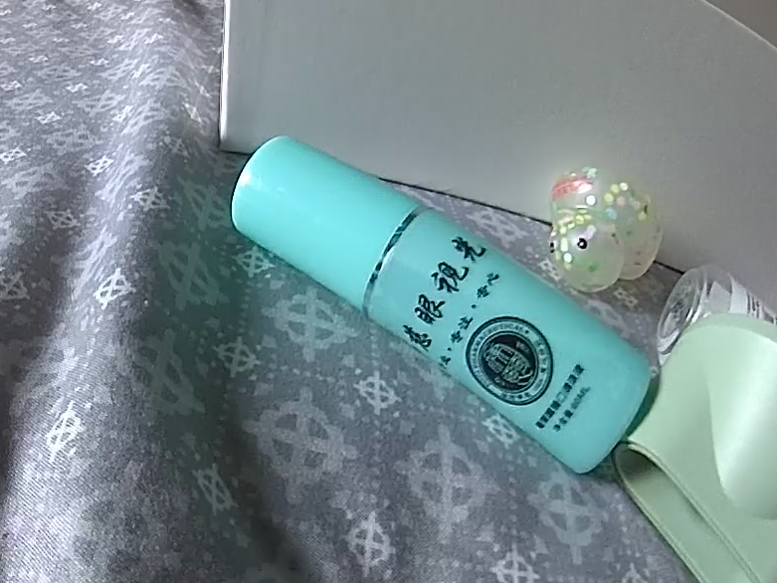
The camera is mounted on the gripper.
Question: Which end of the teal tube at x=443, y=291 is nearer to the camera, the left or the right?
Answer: right

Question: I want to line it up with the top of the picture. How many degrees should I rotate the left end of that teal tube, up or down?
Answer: turn it down by 36 degrees

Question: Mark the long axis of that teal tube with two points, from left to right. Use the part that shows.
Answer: x=246, y=164 and x=621, y=439

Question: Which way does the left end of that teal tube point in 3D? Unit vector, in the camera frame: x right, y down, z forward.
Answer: [-0.80, -0.55, 0.24]

